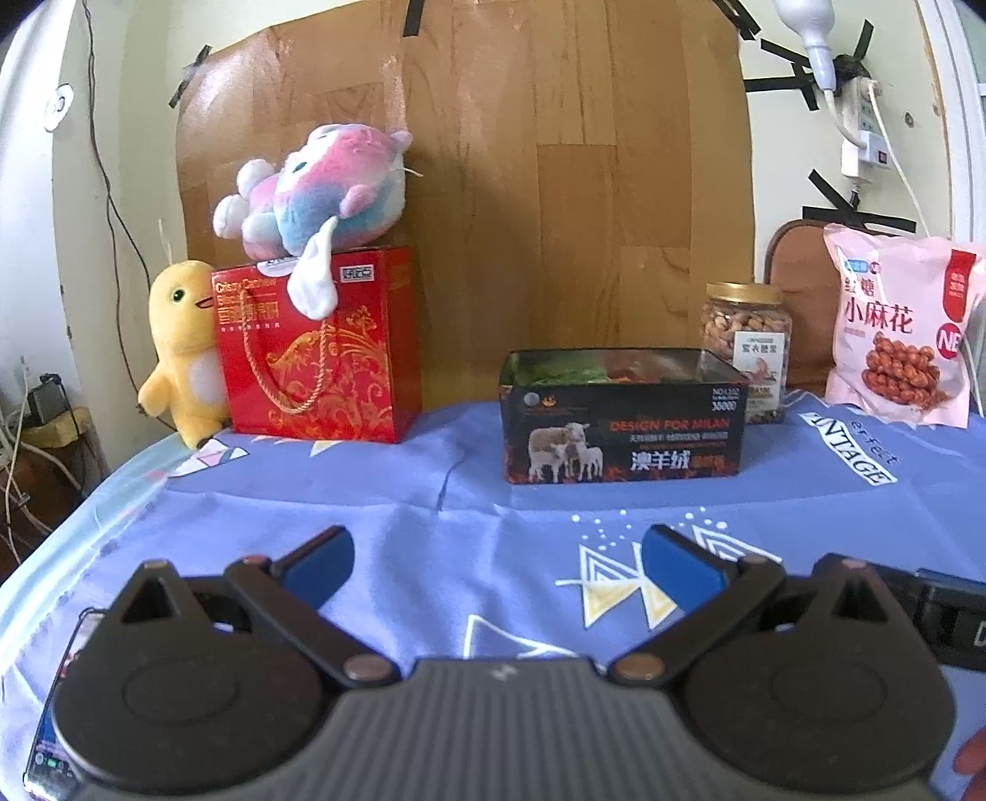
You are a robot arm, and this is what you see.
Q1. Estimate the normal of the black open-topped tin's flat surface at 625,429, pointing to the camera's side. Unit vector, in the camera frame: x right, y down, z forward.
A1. (-0.10, 0.31, -0.95)

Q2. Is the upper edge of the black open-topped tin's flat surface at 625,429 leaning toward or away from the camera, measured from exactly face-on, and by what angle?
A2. Toward by 22 deg

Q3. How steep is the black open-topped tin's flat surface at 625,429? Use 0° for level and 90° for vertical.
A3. 85 deg

